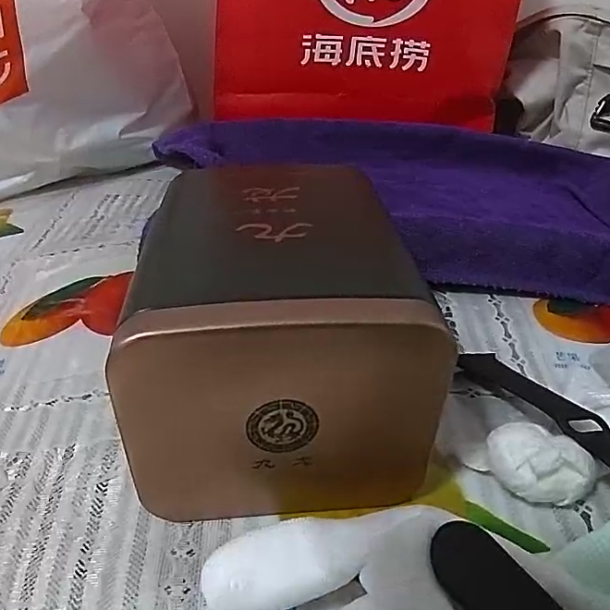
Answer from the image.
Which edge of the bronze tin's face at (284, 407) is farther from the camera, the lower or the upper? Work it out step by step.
Normal (right, down, forward): [0.10, 0.47, -0.88]
Result: Lower
